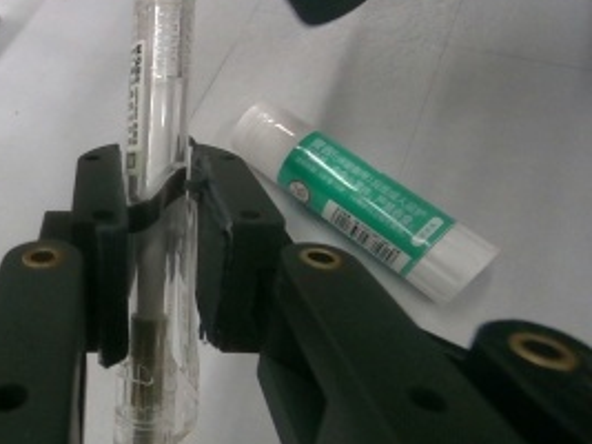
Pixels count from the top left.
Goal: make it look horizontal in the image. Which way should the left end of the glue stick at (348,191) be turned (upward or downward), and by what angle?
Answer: Turn it 34 degrees down.
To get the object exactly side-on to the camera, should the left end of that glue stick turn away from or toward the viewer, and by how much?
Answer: Turn it 14 degrees toward the viewer.
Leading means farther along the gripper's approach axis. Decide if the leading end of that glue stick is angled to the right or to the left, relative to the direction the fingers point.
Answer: Left.
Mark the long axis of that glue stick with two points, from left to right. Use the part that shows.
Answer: (240,118) and (474,277)
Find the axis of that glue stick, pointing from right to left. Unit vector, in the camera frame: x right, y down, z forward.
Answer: (-0.75, -0.61, 0.26)
